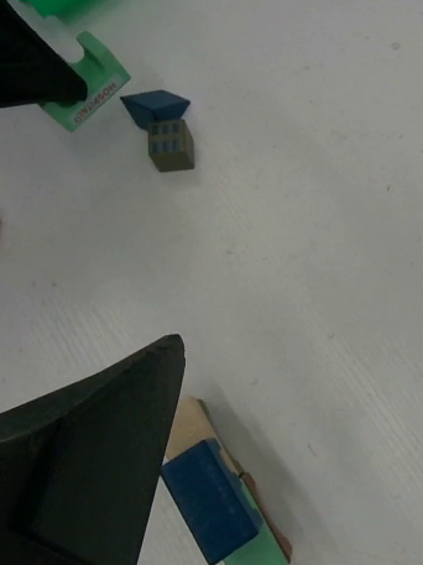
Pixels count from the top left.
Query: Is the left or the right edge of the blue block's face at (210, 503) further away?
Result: the left edge
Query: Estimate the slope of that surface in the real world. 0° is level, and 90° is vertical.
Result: 3 deg
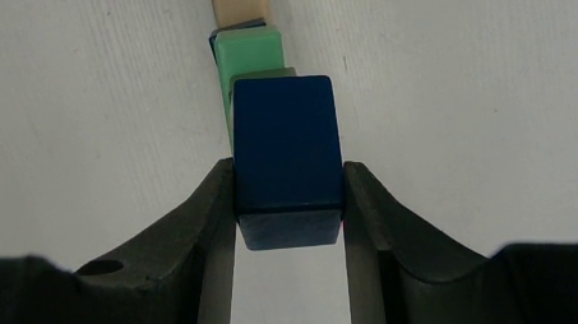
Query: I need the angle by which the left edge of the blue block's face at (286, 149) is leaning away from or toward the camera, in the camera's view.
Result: 0 deg
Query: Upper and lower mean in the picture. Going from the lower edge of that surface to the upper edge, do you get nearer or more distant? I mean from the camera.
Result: more distant
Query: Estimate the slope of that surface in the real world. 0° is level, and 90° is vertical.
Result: 43 deg
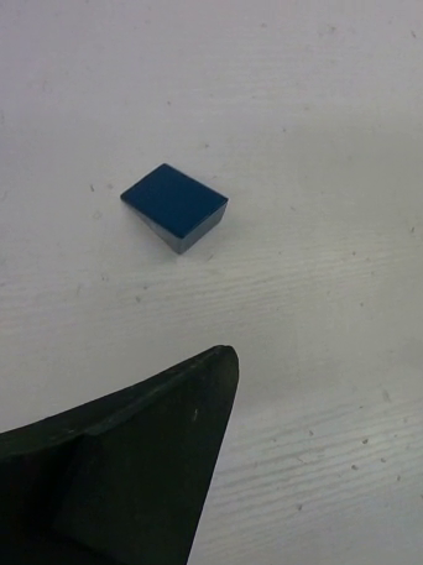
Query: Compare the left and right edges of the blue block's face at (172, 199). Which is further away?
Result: the left edge
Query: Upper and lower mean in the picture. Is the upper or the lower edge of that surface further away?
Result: the upper edge
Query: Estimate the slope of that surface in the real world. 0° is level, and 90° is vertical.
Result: 43 deg
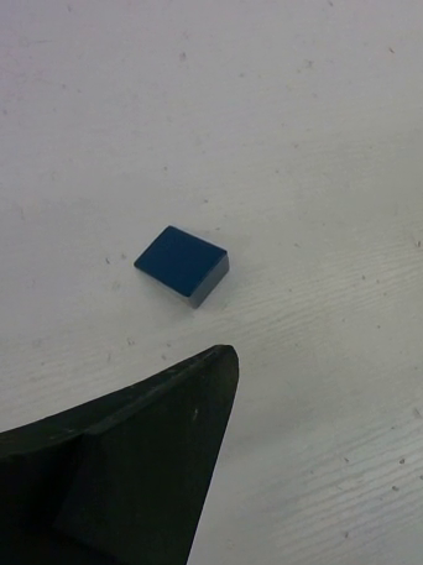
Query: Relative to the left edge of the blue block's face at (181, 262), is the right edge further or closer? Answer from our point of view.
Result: closer
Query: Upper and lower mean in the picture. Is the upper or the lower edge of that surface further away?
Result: the upper edge
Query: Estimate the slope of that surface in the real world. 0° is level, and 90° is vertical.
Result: 43 deg
